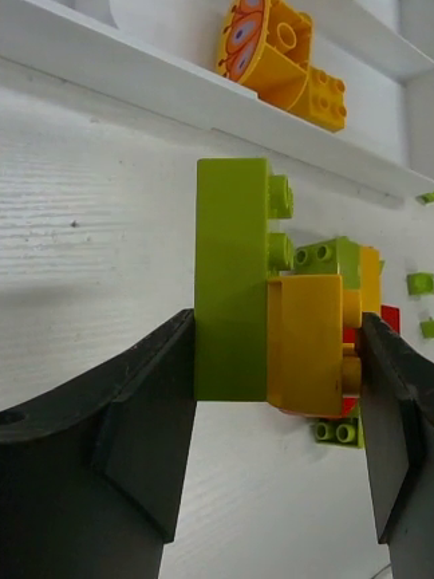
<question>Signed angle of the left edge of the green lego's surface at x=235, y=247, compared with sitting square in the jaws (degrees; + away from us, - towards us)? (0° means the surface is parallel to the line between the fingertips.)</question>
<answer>2</answer>
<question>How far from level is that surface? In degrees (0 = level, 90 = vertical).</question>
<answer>47°.</answer>
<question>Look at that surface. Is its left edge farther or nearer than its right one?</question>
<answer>Farther.</answer>
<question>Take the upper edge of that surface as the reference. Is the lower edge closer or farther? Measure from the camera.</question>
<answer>Closer.</answer>
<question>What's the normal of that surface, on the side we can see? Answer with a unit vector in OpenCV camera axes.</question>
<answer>x=-0.20, y=-0.12, z=-0.97</answer>
